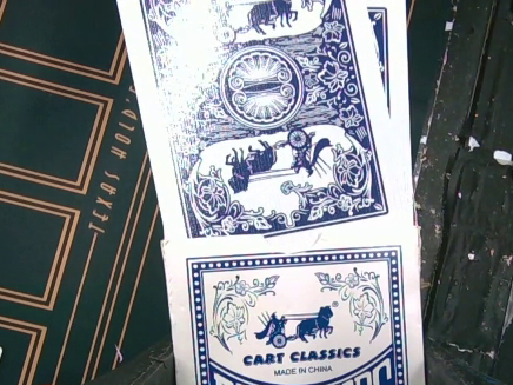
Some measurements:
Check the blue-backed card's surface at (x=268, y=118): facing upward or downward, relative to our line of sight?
up
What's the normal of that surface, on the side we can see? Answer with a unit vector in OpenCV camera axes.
[-0.05, -0.23, -0.97]
